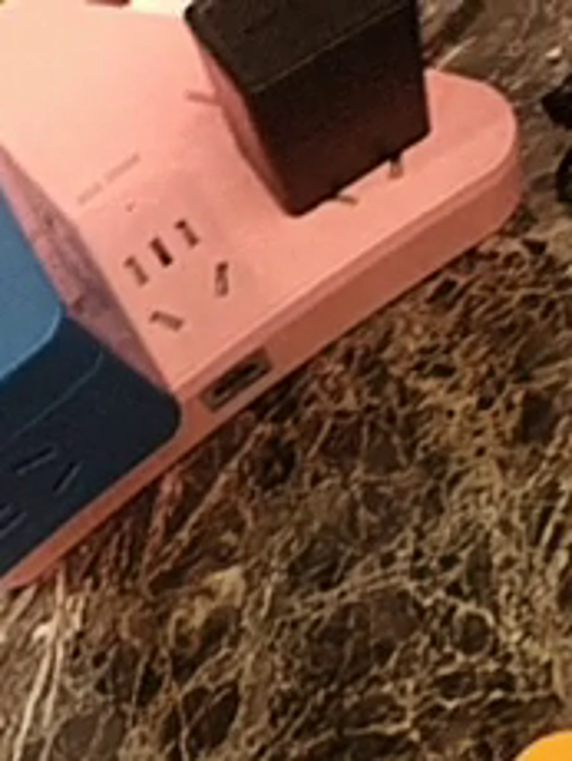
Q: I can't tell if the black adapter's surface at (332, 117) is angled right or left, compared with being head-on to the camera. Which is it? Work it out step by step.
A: Normal (right, down, forward): [0.53, 0.75, -0.39]
Result: Right
